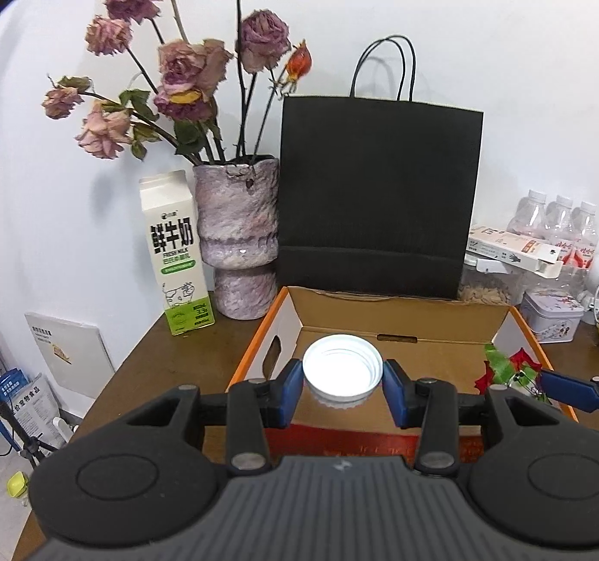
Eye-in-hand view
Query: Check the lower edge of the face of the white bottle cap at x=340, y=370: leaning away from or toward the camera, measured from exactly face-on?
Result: toward
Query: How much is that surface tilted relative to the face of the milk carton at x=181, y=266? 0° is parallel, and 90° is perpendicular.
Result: 78°
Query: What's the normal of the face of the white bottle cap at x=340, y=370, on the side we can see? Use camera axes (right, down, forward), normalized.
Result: x=-0.03, y=-0.78, z=-0.63
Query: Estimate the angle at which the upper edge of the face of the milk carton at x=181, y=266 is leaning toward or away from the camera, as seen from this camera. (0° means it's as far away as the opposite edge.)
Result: 19° toward
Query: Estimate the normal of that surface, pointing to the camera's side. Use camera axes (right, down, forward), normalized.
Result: x=0.47, y=0.37, z=-0.80
